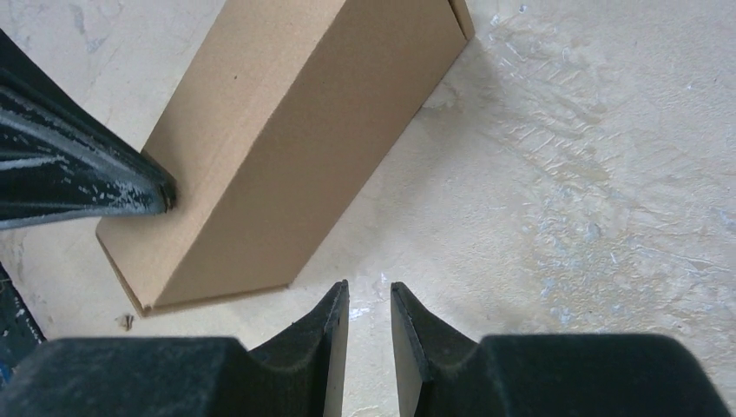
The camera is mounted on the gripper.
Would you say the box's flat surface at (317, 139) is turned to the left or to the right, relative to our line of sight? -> right
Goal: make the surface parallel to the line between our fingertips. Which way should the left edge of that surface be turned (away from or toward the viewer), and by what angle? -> turn it away from the viewer by 44 degrees
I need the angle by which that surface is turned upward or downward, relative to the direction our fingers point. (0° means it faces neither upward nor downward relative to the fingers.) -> down by 13 degrees
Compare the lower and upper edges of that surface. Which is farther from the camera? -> lower
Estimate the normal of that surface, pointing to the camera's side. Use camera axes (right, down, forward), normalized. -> x=0.68, y=0.62, z=-0.39
